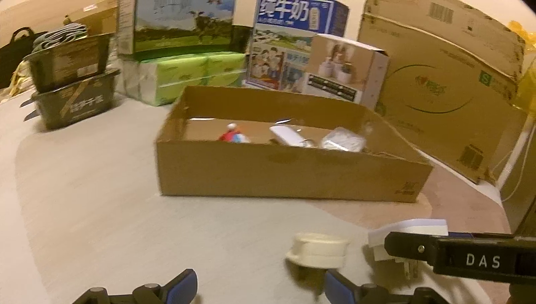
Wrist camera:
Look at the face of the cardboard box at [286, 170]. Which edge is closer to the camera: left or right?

The left edge.

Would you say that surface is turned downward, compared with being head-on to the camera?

Yes.

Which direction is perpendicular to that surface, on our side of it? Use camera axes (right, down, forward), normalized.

[0.15, 0.50, -0.85]

